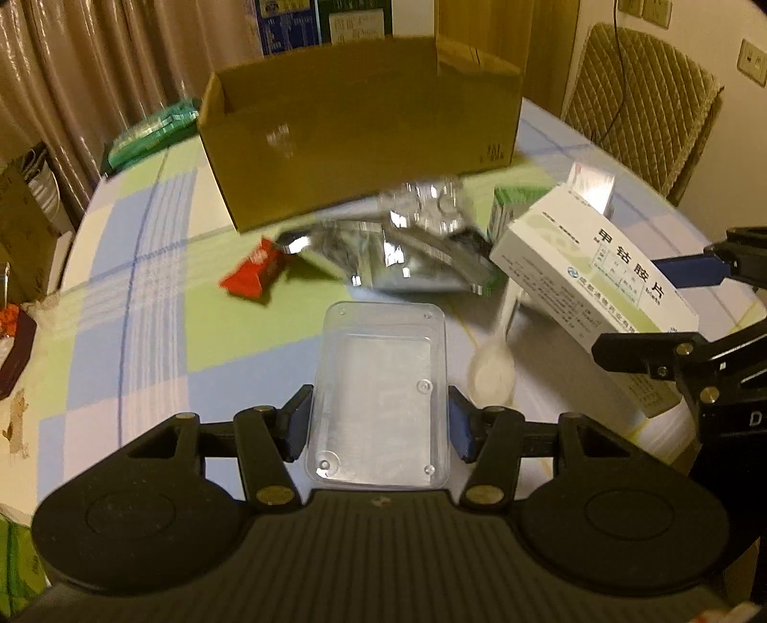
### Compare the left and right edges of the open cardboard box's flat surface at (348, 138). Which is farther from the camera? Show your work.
Normal (right, down, forward): (0.36, 0.76, -0.53)
Result: Right

